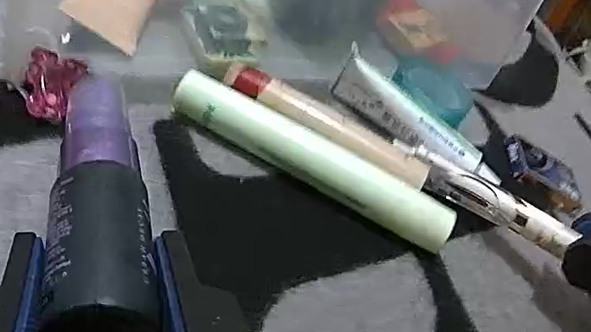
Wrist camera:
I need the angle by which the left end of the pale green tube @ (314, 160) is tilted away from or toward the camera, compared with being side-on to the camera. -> toward the camera by 3 deg
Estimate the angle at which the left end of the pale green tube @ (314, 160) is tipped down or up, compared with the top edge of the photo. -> up by 29 deg
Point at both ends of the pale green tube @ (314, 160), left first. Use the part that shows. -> (177, 85) and (447, 238)
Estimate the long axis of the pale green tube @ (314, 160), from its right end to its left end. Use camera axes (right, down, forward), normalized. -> x=-0.87, y=-0.49, z=-0.01
